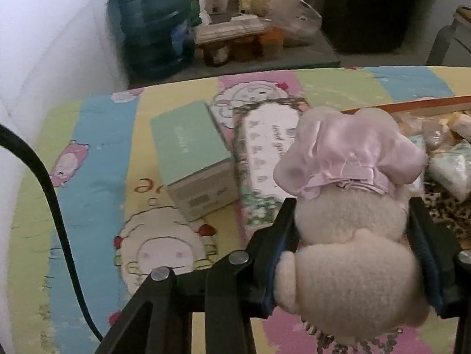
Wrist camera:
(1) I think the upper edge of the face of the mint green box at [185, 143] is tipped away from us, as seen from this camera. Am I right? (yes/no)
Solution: Yes
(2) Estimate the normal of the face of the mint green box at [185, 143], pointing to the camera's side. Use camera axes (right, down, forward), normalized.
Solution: (-0.17, -0.56, -0.81)
